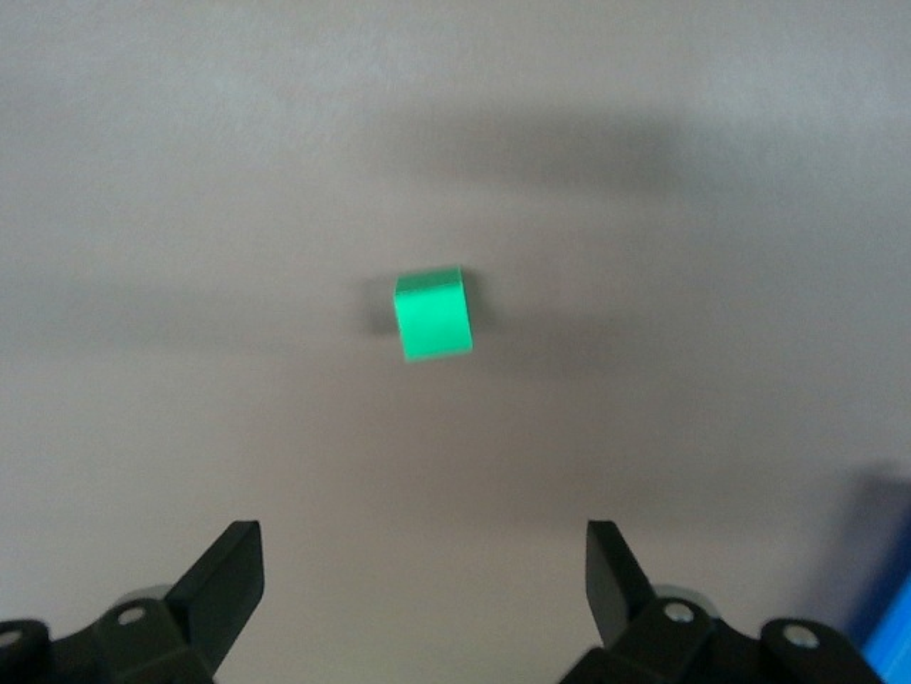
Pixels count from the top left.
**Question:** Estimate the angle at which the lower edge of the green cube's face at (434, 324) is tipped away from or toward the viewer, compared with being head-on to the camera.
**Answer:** 20 degrees away

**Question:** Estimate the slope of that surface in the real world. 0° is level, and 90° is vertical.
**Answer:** 1 degree

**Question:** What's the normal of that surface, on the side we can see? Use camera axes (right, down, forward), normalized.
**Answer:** (0.04, 0.37, -0.93)

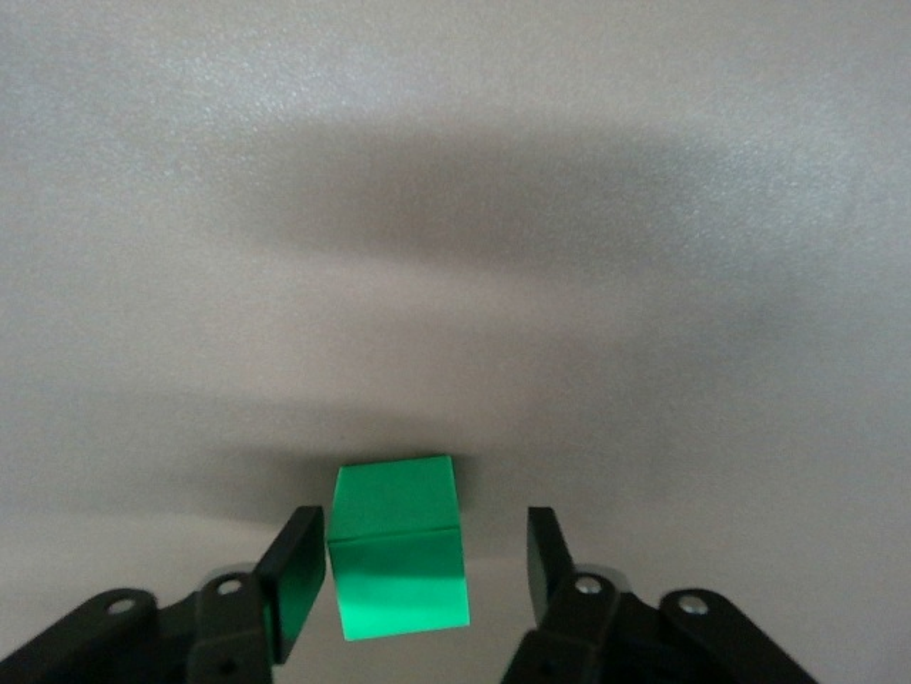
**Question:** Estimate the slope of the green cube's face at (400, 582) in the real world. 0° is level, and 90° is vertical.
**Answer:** 6 degrees

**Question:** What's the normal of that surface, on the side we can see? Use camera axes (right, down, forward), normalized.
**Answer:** (0.04, 0.23, -0.97)

